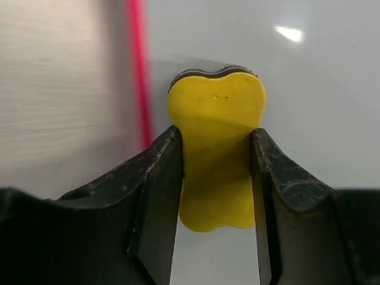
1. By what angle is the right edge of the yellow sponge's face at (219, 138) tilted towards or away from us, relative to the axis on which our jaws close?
7 deg away from us
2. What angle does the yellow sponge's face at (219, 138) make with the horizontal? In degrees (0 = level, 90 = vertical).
38 deg
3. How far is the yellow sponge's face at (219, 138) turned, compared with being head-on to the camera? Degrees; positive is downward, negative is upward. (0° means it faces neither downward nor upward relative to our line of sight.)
29
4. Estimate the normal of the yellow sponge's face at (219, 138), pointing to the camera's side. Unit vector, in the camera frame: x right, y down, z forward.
(0.00, 0.49, -0.87)
